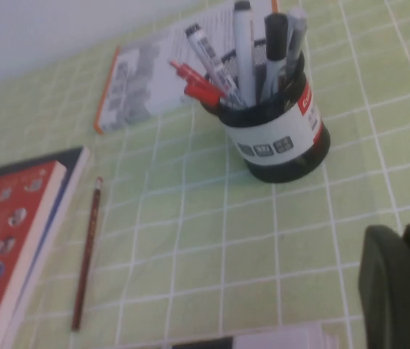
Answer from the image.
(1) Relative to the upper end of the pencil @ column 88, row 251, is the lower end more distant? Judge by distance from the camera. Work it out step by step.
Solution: Ends: lower column 75, row 330; upper column 99, row 177
Axis, upper to lower (right, down, forward): [0.05, 0.73, -0.68]
Result: Nope.
